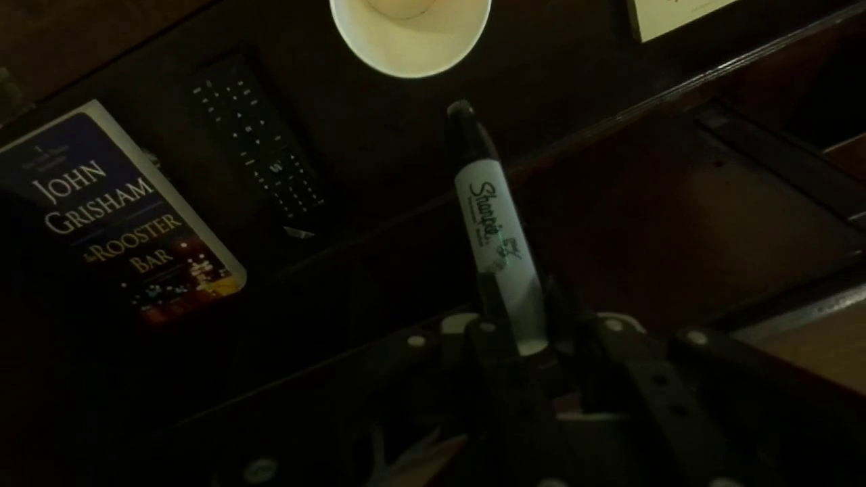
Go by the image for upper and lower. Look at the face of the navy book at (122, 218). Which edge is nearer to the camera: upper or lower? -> upper
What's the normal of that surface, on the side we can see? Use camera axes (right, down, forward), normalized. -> [0.13, 0.54, -0.83]
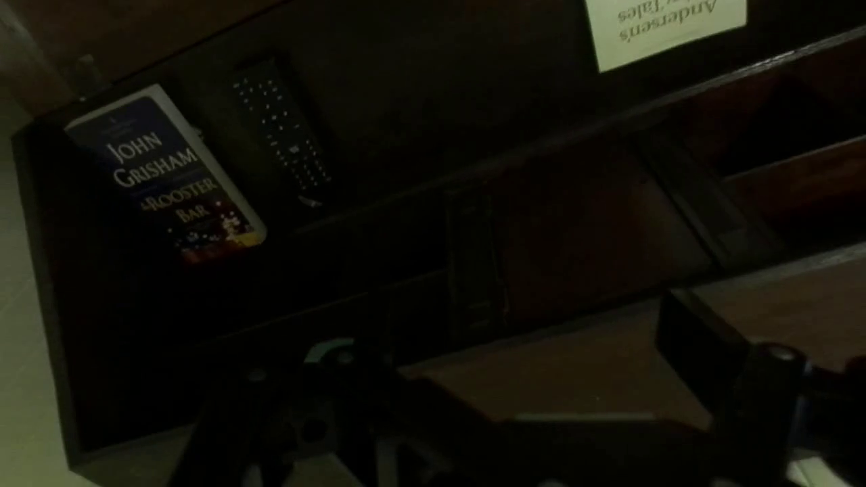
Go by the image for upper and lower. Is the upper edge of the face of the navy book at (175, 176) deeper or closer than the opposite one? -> closer
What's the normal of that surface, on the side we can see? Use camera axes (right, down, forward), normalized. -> [0.03, 0.61, -0.79]
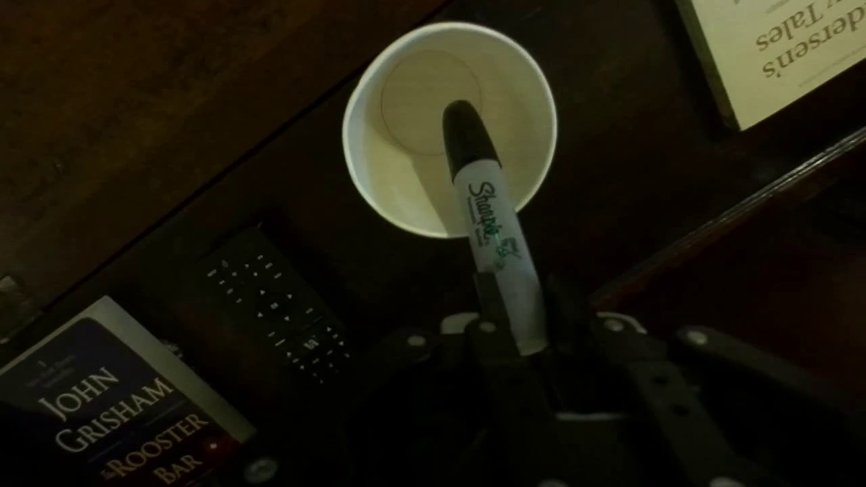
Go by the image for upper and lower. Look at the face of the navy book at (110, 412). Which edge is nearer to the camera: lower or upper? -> upper
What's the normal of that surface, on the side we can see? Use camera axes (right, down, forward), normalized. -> [0.09, 0.38, -0.92]
